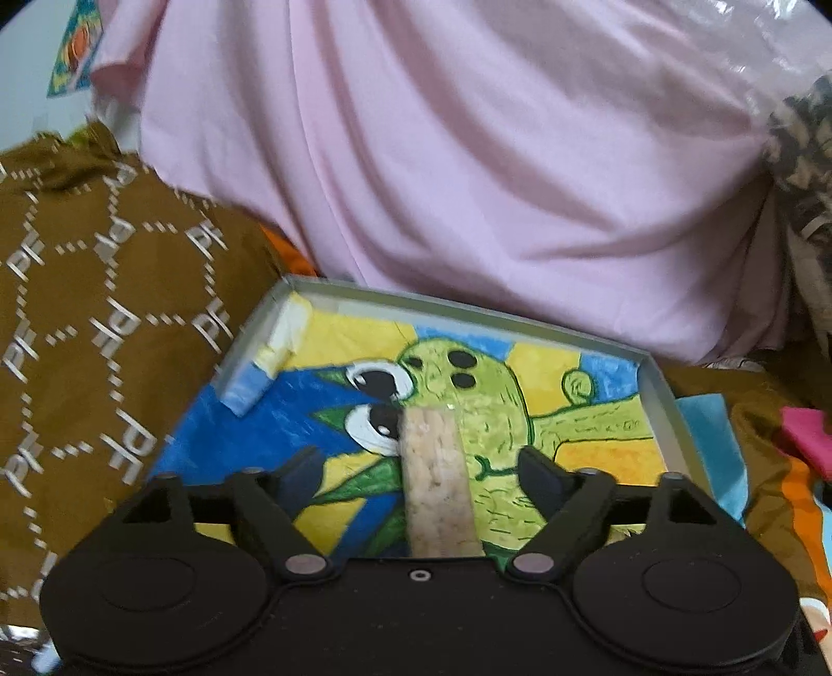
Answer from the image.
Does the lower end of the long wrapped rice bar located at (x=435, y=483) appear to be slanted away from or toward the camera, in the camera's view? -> Toward.
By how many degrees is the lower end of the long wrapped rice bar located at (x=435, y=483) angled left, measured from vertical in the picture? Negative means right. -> -7
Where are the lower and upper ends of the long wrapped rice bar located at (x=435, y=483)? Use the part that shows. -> (x=444, y=562) and (x=426, y=404)
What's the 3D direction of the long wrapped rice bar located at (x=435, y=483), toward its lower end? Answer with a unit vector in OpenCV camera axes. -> [0.07, 0.63, -0.77]
